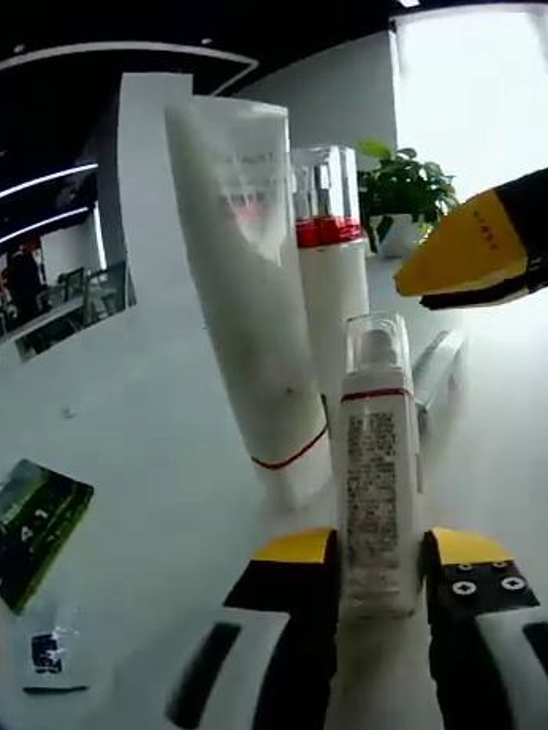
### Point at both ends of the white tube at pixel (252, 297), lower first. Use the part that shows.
(310, 501) and (225, 91)

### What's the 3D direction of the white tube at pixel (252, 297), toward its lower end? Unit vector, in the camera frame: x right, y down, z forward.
[0.24, 0.90, 0.36]

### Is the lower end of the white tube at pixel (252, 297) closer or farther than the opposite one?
Farther.

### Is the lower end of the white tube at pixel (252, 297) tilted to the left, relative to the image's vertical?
Nope.

